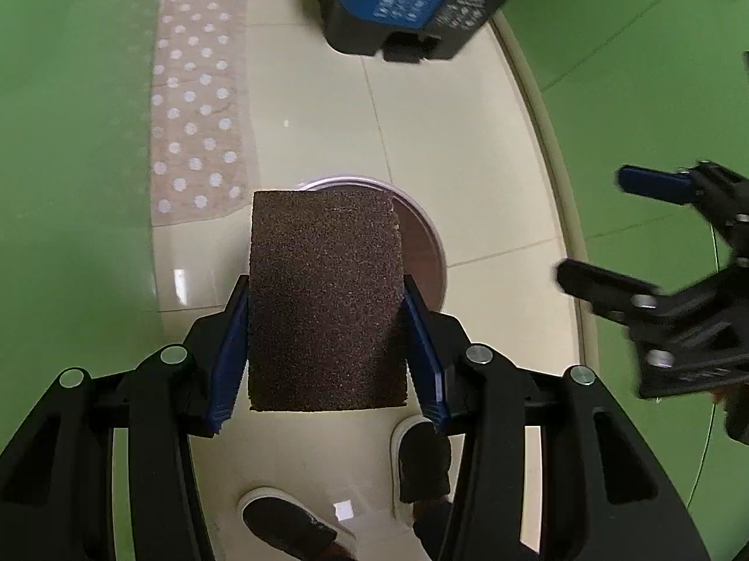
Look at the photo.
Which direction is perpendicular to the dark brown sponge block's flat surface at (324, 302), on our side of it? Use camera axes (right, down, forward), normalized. x=0.17, y=-0.13, z=-0.98
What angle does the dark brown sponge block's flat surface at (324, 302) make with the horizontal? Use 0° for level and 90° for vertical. 11°
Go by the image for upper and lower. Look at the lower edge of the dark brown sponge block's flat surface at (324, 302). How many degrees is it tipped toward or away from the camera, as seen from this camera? 4° toward
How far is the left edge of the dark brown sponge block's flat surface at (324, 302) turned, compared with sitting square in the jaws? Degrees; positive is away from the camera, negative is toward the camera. -1
